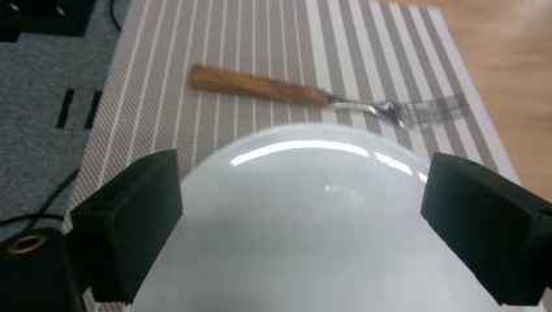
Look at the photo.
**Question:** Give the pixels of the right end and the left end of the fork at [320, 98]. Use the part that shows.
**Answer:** [463, 125] and [190, 74]

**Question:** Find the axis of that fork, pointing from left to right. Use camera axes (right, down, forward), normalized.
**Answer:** (0.97, 0.13, 0.21)

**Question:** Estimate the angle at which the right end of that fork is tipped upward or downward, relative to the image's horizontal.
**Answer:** 11 degrees down.

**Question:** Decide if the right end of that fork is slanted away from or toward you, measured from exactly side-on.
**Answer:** Away.

